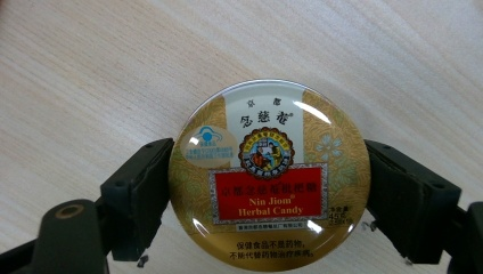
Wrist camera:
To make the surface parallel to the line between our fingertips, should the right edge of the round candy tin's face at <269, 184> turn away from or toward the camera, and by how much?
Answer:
turn it away from the camera by 2 deg
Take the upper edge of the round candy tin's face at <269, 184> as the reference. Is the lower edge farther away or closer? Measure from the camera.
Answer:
farther away
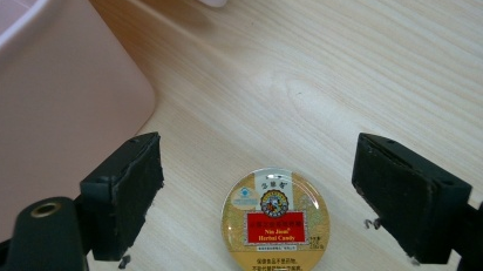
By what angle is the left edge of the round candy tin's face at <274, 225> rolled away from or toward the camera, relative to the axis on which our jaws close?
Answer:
away by 2 deg
